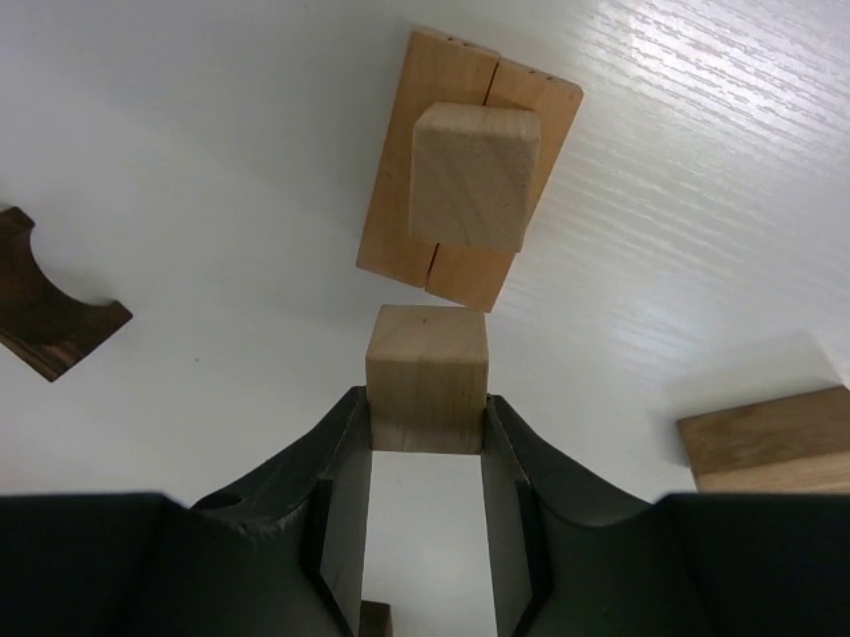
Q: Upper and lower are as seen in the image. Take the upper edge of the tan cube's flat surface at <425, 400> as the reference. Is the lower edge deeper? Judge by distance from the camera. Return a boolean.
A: True
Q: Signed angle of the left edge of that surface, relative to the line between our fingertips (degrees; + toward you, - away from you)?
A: -2
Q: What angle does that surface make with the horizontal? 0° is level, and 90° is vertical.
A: 11°
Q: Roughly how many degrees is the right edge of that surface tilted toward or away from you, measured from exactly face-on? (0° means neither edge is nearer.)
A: 2° toward
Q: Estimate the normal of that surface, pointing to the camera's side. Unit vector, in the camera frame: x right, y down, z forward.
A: x=-0.04, y=0.42, z=-0.91
